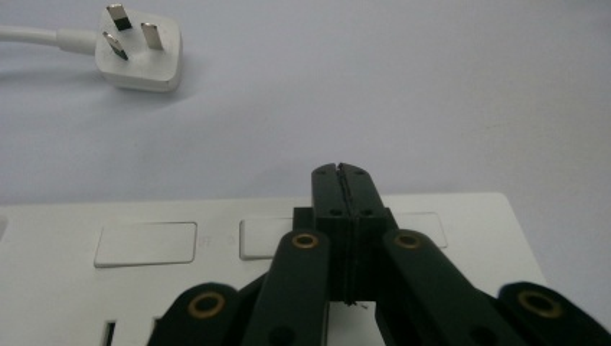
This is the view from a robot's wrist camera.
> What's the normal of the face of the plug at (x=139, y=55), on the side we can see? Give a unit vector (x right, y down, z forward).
x=0.29, y=0.00, z=-0.96
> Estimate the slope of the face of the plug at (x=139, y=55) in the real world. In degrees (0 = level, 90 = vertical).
32°
